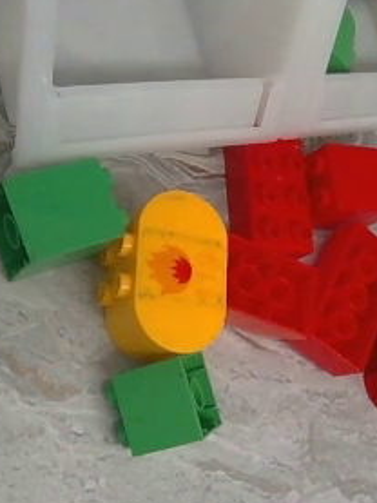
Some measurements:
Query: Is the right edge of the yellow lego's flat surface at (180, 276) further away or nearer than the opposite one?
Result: Further away
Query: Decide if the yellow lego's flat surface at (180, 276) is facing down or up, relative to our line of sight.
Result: Up
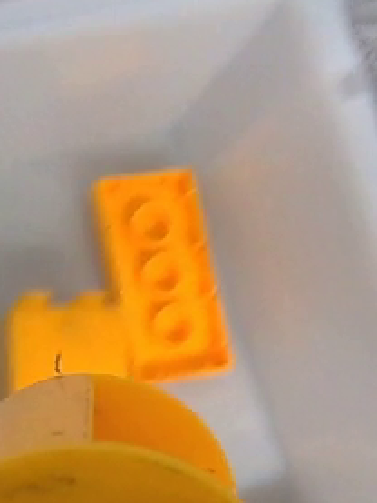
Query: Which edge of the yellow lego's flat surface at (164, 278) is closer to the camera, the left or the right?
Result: The left edge
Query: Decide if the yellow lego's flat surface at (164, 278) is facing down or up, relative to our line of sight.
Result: Up
